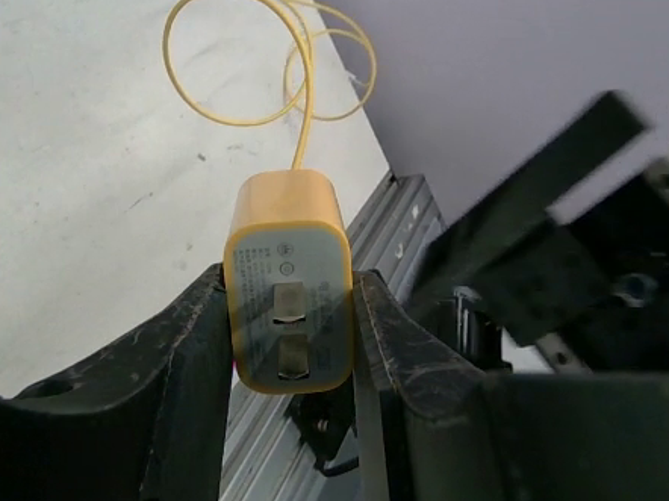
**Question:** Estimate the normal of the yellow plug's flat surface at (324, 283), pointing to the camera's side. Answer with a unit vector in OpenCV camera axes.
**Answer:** x=0.07, y=0.30, z=-0.95

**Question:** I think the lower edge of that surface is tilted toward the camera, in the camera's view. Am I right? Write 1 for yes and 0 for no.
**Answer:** 0

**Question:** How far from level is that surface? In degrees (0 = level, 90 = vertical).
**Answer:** 58°

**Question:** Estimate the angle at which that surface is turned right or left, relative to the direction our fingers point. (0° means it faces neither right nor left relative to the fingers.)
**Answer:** 3° right

